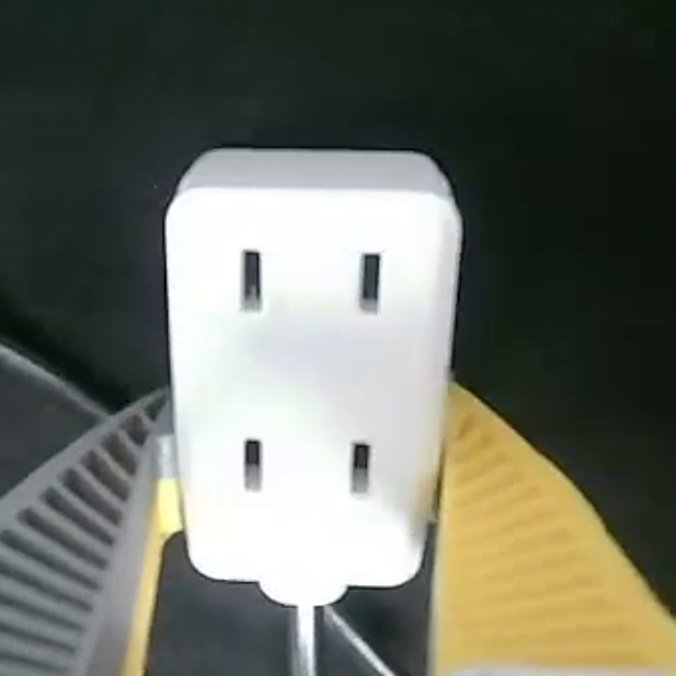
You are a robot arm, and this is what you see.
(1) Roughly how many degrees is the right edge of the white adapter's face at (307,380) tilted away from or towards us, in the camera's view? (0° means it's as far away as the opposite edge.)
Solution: towards by 3 degrees
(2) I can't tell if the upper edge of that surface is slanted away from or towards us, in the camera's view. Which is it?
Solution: towards
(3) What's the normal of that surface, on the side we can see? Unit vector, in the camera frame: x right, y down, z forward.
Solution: x=-0.02, y=0.46, z=-0.89
